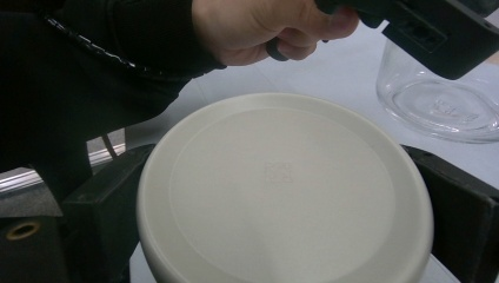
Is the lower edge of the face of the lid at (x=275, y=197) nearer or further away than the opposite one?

Nearer

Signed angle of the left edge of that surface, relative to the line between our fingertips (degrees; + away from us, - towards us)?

1

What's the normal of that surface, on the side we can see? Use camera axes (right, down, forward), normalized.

(-0.01, -0.67, -0.74)

